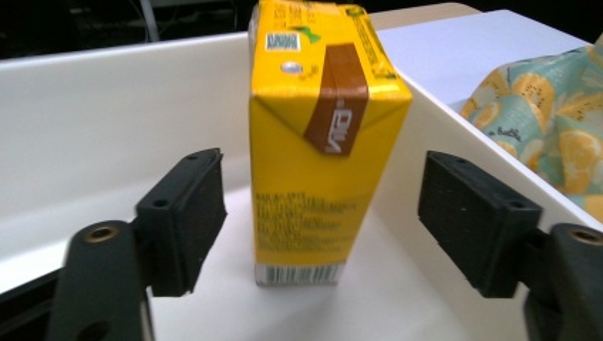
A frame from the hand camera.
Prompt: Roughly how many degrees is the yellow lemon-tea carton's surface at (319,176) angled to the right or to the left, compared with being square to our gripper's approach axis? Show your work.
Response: Normal (right, down, forward): [0.03, 0.66, -0.75]
Fingers: [0.00, -0.32, 0.95]
Result: Right by 2 degrees

